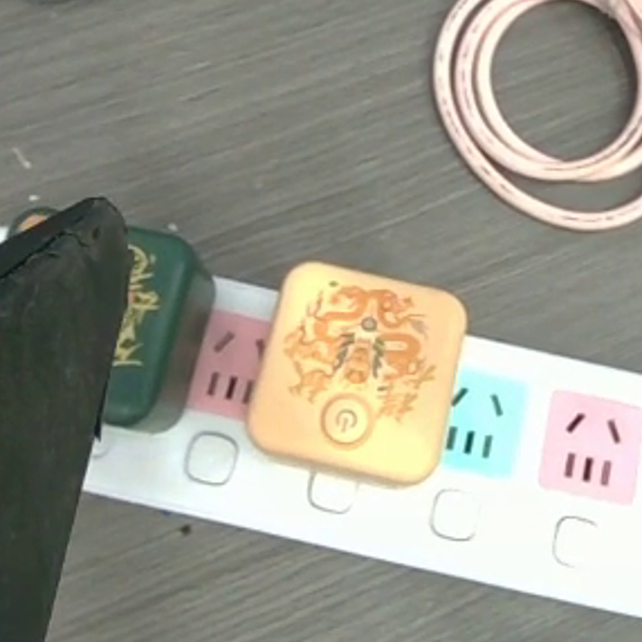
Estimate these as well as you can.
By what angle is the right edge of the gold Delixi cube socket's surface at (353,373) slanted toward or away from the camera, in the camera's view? Away by 1 degree.
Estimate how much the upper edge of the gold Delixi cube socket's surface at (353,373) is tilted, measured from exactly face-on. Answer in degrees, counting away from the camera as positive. 8
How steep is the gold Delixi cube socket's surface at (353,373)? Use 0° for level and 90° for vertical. 2 degrees.
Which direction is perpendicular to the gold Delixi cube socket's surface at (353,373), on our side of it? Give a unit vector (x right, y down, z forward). (-0.01, -0.18, -0.98)
